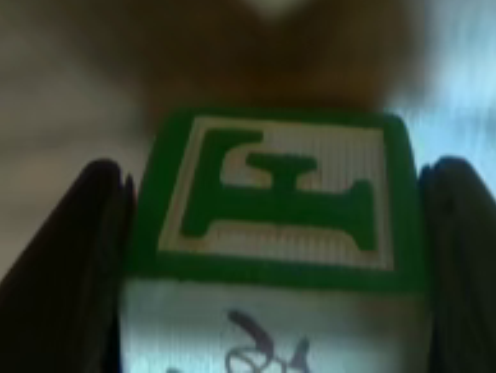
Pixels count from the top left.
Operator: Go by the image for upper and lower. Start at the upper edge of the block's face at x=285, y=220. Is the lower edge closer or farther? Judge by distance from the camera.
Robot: closer
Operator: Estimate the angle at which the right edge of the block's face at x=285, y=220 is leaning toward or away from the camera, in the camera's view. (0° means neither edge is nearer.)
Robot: toward the camera by 1 deg
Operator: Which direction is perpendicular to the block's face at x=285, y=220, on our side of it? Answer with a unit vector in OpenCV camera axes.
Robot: [-0.03, -0.76, -0.65]
